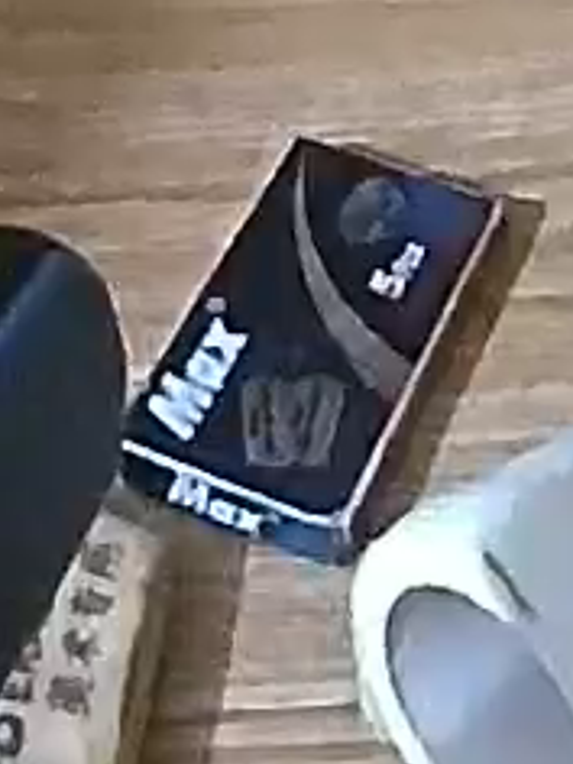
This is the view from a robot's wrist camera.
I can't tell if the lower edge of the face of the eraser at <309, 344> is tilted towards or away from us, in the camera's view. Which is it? Towards
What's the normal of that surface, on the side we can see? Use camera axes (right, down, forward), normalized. [-0.10, -0.54, -0.84]
